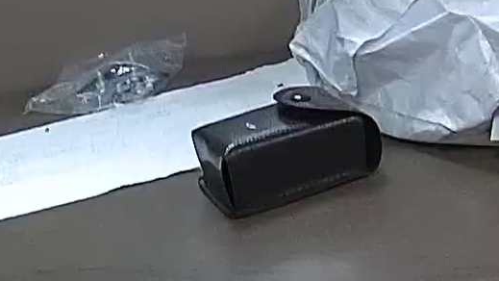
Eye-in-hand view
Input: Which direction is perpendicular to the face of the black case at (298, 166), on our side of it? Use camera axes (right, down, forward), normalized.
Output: [0.35, 0.19, -0.92]
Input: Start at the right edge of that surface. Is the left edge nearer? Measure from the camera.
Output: Yes.
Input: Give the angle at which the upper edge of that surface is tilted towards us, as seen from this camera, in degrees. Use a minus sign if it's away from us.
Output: 14
